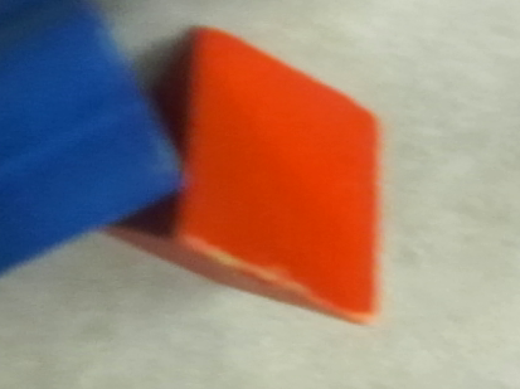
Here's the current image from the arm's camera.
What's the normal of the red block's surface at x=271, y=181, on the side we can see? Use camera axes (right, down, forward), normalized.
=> x=0.61, y=-0.39, z=-0.69
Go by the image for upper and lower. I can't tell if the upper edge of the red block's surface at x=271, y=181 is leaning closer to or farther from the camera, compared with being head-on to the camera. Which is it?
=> Farther.
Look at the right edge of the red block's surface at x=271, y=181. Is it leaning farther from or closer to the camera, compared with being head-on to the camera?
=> Farther.
